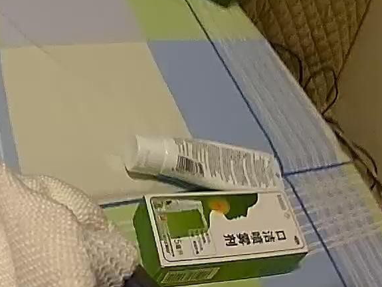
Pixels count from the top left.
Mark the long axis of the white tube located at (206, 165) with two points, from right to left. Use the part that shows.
(284, 177) and (127, 153)
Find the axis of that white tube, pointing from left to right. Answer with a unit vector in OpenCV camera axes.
[0.83, 0.14, 0.53]
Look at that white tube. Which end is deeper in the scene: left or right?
the right end
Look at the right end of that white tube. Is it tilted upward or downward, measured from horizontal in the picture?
downward
